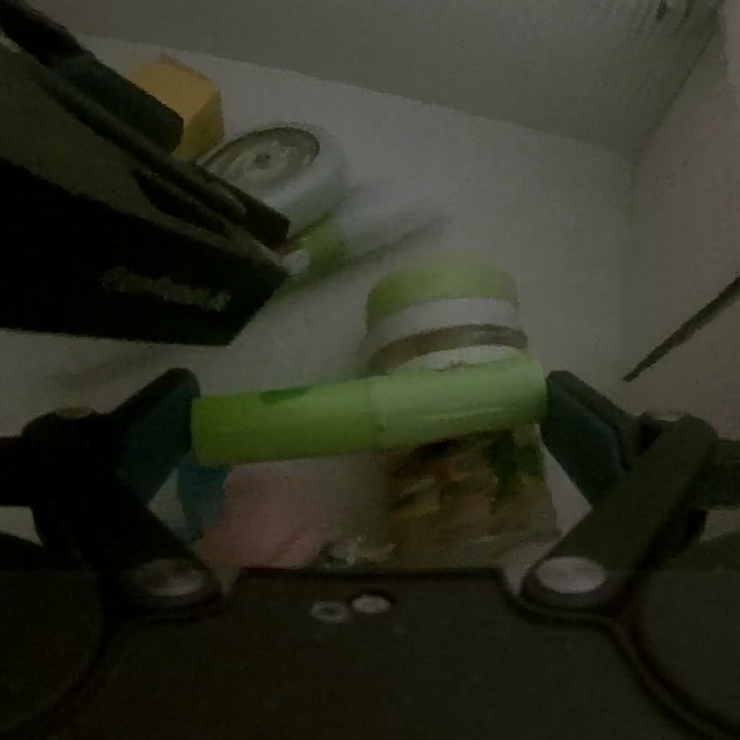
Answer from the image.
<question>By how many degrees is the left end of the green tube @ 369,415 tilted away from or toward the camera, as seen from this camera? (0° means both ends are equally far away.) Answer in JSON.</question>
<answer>{"direction": "toward", "degrees": 4}</answer>
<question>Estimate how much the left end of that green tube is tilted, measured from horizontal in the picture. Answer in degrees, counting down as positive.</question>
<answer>7</answer>
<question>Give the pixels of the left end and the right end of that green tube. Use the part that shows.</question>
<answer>192,433 and 546,388</answer>
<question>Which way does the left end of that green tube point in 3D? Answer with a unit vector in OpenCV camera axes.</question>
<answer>(-0.99, 0.12, -0.07)</answer>
